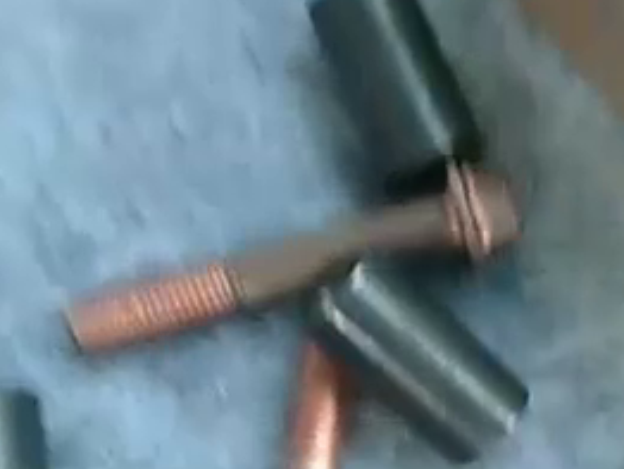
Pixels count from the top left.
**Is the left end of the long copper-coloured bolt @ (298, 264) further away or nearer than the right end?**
Further away

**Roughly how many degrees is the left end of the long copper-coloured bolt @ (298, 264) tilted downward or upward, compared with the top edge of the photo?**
Downward by 18°

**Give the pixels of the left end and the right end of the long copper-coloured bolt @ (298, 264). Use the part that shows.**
(73, 335) and (511, 195)

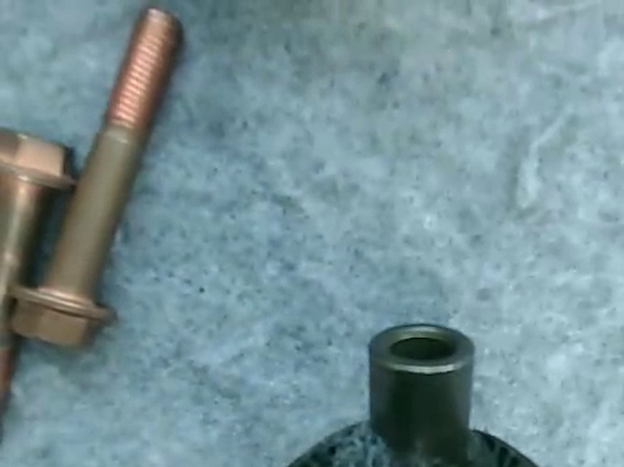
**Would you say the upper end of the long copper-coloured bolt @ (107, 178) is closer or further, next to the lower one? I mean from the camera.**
Further

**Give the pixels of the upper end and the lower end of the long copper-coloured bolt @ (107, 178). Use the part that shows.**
(165, 12) and (51, 343)

